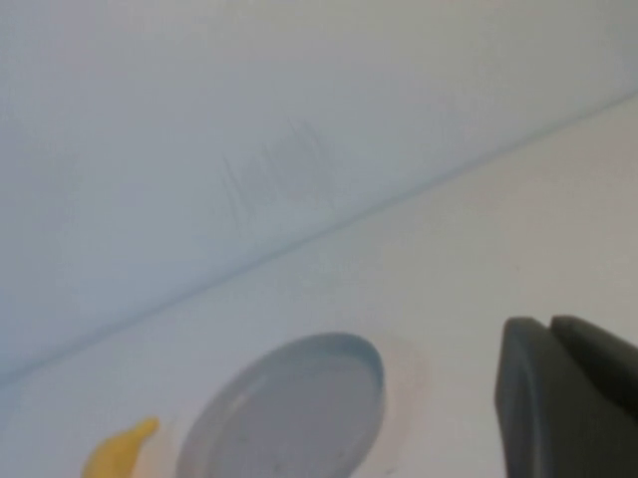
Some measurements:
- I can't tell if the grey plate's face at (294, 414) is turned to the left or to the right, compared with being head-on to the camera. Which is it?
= left
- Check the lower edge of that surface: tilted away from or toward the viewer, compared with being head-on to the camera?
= toward
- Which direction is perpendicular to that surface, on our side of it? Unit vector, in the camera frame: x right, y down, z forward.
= (-0.46, -0.80, -0.38)
